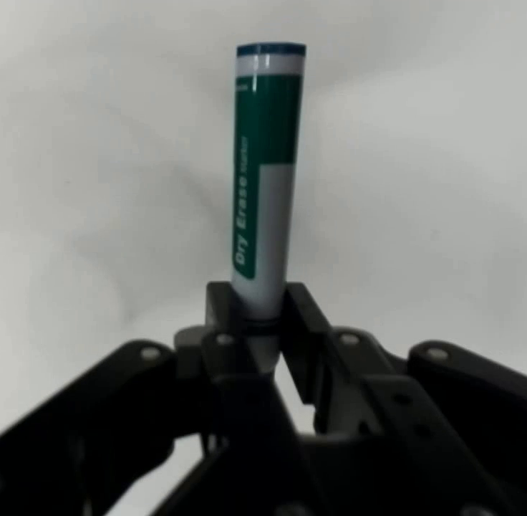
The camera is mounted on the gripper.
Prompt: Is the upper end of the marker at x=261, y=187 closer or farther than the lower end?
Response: Closer.

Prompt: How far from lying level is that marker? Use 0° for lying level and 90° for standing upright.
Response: 0 deg.

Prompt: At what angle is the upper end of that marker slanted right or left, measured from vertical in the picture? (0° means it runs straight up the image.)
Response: 3 deg right.

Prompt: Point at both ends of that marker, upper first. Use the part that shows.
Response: x=269, y=42 and x=254, y=320

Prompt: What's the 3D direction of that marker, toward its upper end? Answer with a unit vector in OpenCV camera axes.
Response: x=0.05, y=-0.94, z=-0.35

